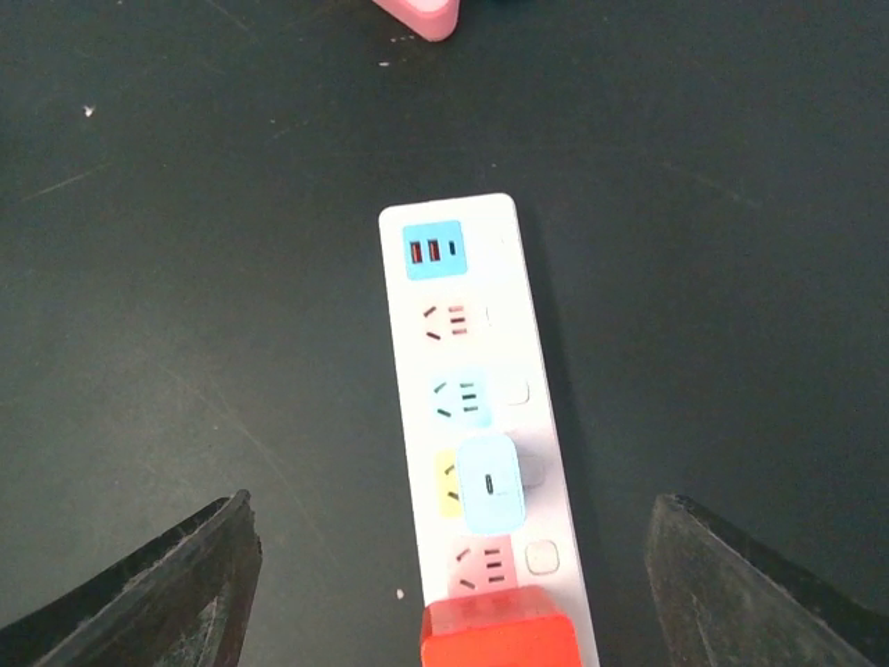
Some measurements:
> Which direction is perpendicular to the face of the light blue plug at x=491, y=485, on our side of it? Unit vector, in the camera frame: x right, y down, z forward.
x=0.06, y=-0.21, z=-0.98
